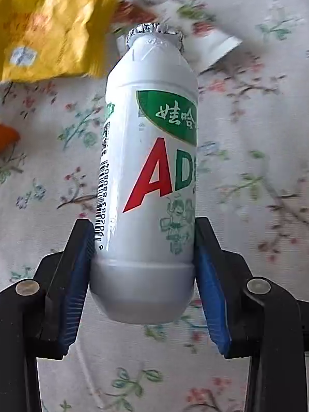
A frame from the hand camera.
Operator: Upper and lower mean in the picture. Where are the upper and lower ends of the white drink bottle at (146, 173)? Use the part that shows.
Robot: (157, 23) and (135, 323)
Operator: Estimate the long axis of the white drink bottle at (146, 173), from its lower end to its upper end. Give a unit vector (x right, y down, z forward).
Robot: (0.07, -0.99, 0.12)
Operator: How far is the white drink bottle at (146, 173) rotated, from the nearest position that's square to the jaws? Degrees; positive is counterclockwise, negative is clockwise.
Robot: -5
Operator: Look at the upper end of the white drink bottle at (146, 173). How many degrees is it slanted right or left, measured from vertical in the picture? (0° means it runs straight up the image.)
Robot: right by 4 degrees
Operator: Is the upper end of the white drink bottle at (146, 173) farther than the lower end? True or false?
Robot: true
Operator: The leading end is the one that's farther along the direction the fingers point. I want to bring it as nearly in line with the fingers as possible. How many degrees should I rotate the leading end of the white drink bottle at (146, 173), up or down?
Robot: turn it down by 58 degrees
